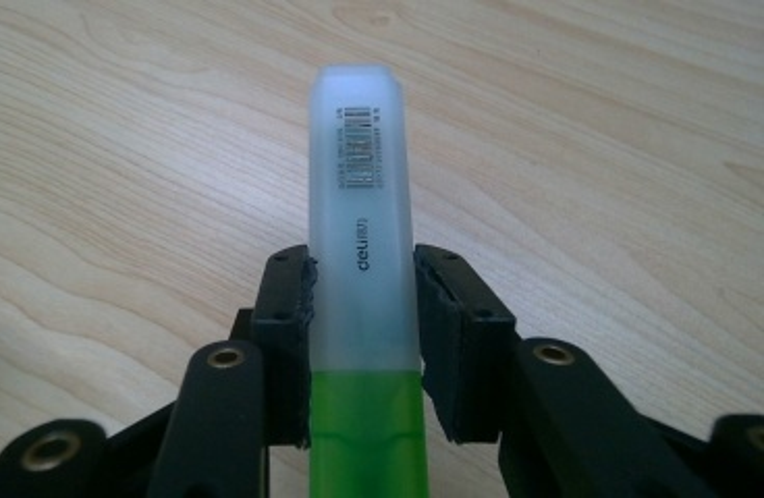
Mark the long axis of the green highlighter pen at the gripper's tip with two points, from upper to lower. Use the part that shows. (350, 65) and (377, 497)
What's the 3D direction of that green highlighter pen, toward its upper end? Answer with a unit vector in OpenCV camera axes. (-0.07, -0.95, 0.31)
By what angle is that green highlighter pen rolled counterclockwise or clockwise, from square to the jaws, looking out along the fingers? 2° counterclockwise
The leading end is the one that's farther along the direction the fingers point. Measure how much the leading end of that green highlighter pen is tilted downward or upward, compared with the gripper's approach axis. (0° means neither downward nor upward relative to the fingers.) 54° upward
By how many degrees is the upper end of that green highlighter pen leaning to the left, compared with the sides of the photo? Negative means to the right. 3
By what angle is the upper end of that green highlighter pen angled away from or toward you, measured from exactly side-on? 18° away from me
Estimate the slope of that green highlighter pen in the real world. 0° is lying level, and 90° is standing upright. 4°
